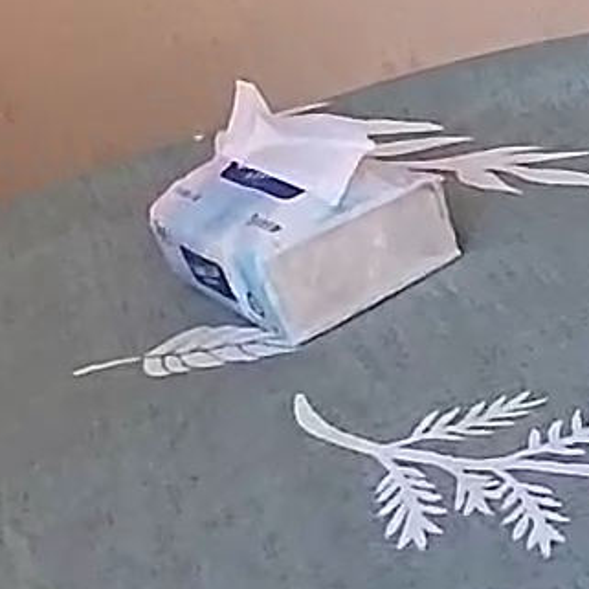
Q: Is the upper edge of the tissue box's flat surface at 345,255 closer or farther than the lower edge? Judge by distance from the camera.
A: Closer
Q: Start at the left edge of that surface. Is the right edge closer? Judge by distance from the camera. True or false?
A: False
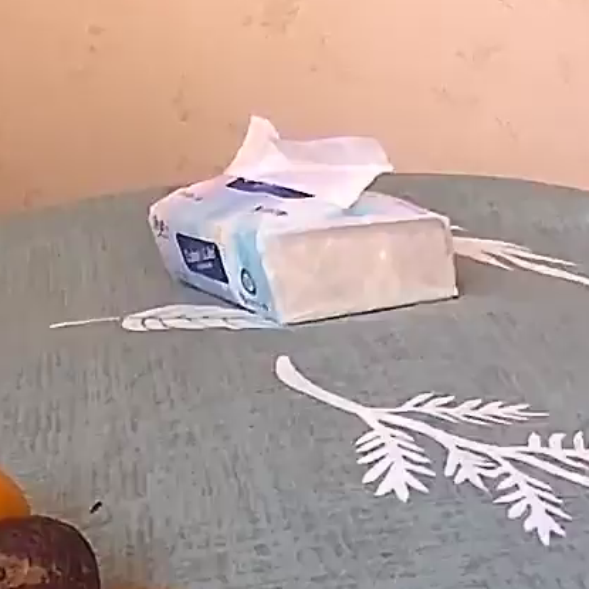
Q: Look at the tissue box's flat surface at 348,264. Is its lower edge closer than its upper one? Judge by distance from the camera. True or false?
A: False
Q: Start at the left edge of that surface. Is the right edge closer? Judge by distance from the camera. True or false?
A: False
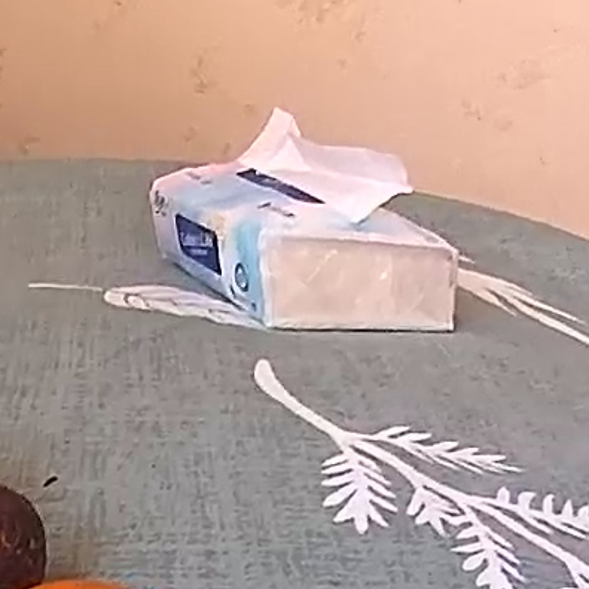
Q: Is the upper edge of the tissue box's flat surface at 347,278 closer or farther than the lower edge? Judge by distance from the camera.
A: Closer
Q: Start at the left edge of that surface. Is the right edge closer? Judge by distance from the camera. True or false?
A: False
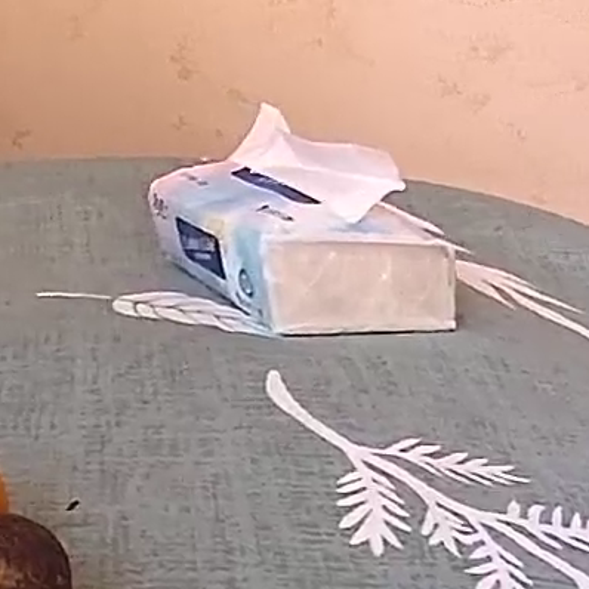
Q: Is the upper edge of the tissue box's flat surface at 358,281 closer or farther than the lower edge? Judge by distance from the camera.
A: Closer
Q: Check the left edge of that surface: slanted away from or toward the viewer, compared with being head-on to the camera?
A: Toward the viewer
